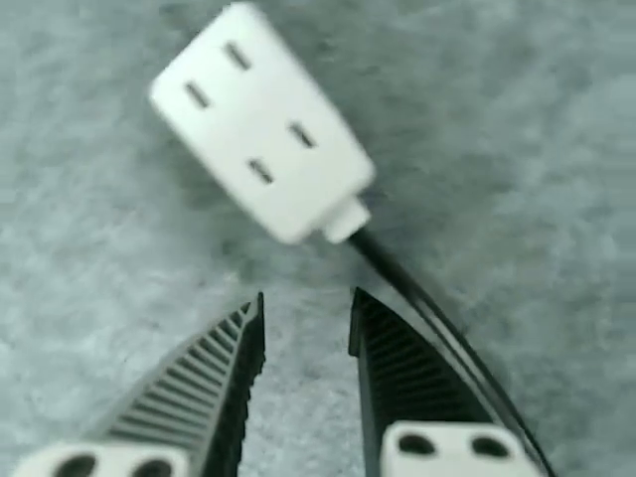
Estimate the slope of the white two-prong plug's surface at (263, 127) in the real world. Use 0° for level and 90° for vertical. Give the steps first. Normal (right, down, forward): (-0.06, 0.24, -0.97)
Up: (-0.05, 0.27, -0.96)
Result: 2 degrees
